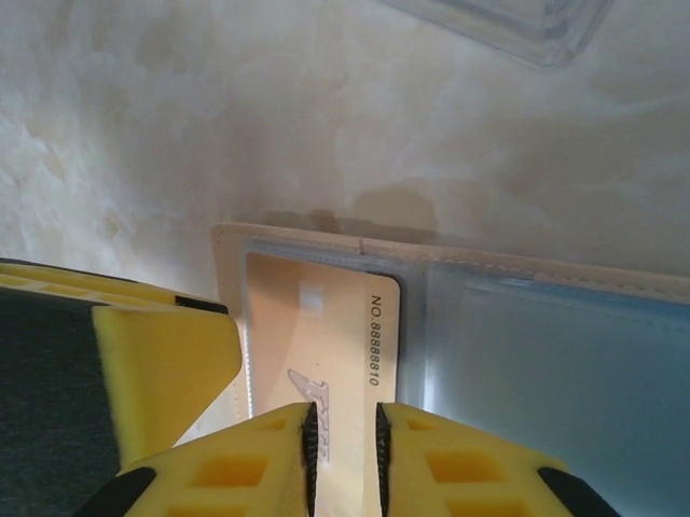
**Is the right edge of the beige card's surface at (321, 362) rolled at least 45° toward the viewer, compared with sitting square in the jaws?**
nope

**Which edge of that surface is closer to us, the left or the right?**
the right edge

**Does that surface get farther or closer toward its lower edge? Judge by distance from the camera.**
farther

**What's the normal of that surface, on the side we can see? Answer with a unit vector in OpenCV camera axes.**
[-0.59, 0.18, -0.79]

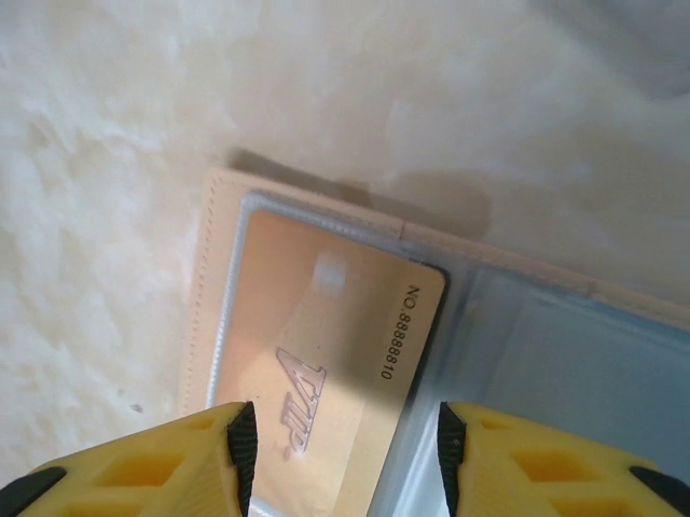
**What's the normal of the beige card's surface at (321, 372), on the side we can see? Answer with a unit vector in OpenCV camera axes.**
[-0.43, 0.15, -0.89]

